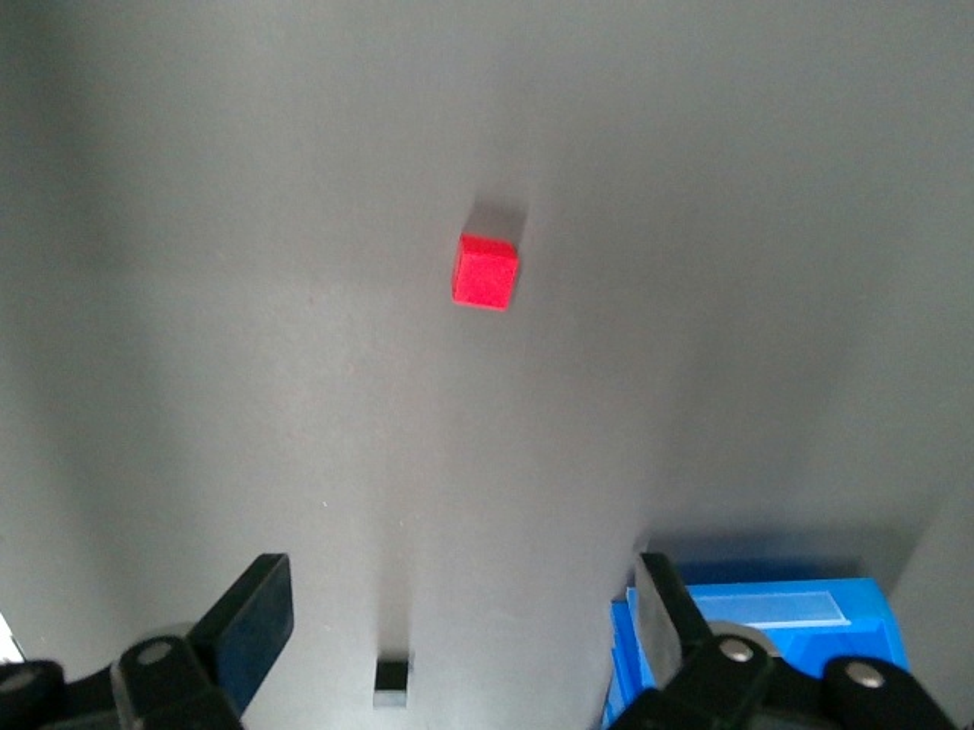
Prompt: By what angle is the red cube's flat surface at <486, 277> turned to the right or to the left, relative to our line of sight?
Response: 6° right

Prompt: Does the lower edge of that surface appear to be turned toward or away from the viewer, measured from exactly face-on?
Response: away

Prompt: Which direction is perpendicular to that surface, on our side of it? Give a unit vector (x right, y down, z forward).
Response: [0.10, 0.53, -0.85]

